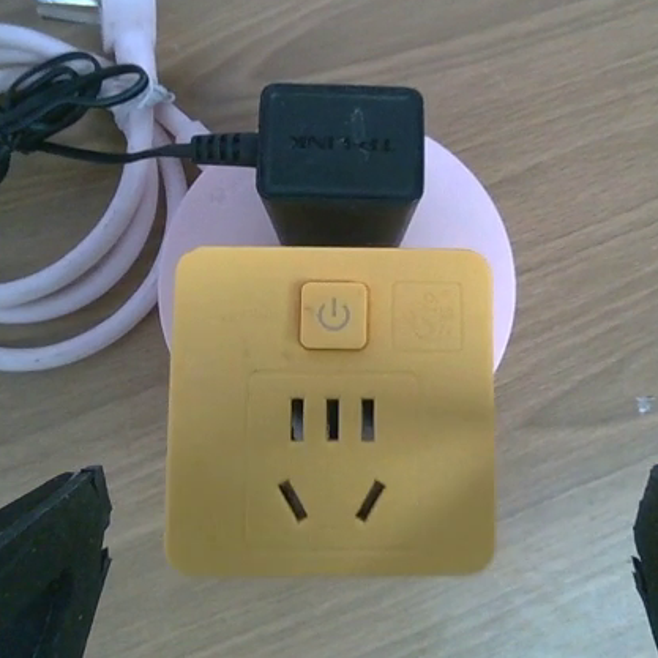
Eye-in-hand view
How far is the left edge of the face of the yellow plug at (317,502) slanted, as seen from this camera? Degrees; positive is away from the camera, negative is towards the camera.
1
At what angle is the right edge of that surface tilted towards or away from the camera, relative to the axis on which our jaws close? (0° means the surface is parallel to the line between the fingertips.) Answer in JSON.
{"direction": "away", "degrees": 4}
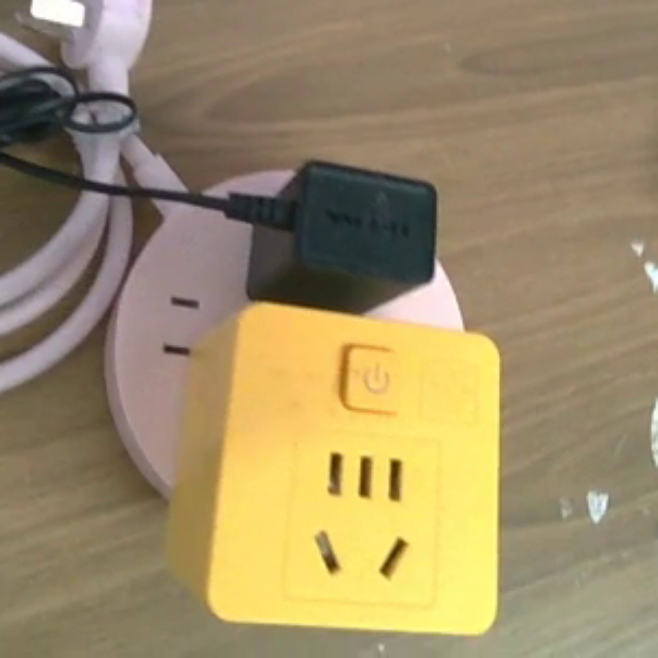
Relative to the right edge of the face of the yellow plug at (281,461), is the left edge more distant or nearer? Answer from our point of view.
nearer
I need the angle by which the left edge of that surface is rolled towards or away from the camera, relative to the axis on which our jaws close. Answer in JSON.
{"direction": "towards", "degrees": 17}
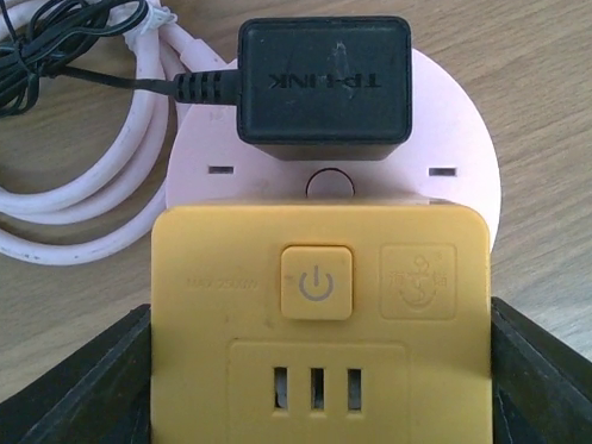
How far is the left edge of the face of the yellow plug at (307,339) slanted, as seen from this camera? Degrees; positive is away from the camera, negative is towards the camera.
4
